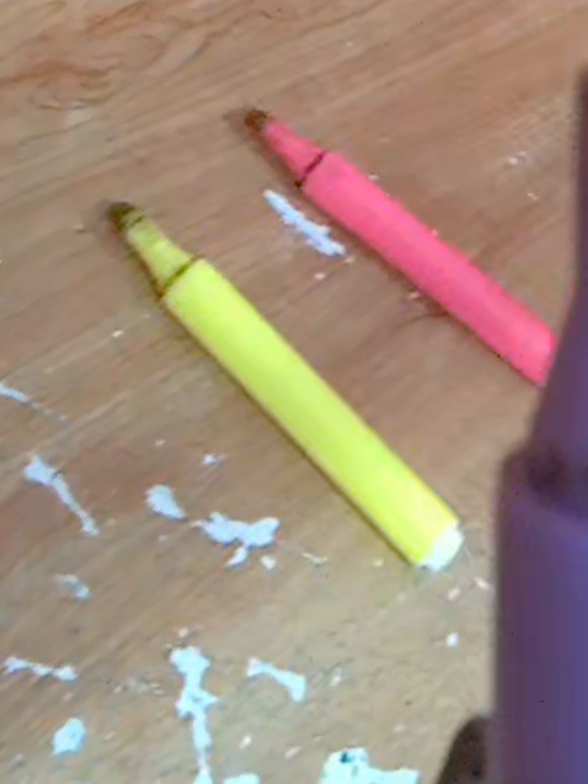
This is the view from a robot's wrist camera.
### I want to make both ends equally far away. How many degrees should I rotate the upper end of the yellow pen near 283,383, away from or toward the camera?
turn it 3 deg toward the camera

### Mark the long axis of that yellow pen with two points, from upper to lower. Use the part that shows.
113,206 and 452,559

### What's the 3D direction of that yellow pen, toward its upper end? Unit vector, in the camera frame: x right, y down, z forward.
(-0.71, -0.70, 0.05)

